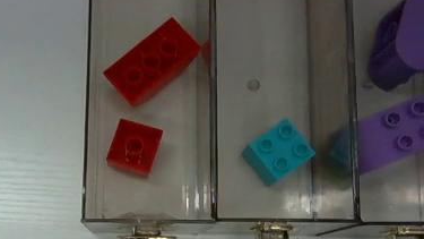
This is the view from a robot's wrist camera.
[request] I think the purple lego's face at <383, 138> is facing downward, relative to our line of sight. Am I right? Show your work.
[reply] Normal (right, down, forward): (0.16, -0.20, -0.97)
Result: no
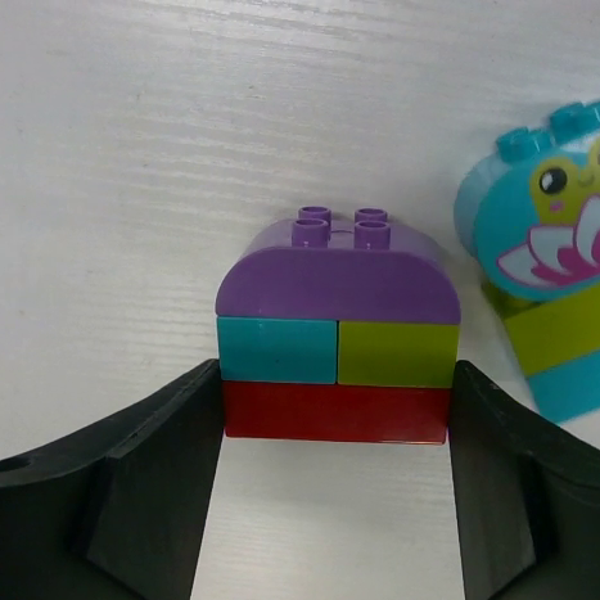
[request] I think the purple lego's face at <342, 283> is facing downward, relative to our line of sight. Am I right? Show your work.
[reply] Normal (right, down, forward): (-0.12, 0.30, -0.94)
Result: yes
